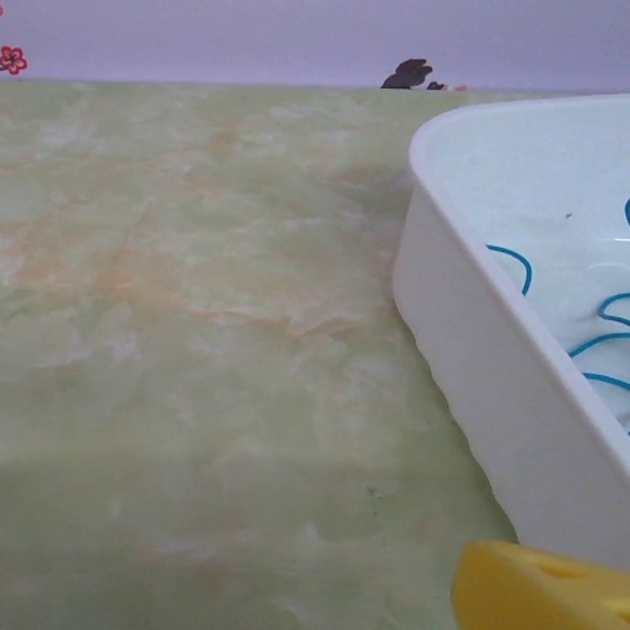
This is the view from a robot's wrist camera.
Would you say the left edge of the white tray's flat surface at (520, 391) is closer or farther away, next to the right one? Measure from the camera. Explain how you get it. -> Normal (right, down, forward): [-0.97, 0.18, -0.18]
Result: farther away
